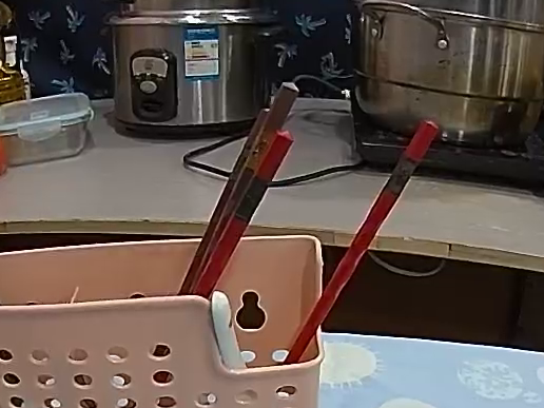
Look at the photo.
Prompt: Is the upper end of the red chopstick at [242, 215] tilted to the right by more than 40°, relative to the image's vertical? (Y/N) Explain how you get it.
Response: Ends: upper [287, 132]; lower [198, 299]
Result: N

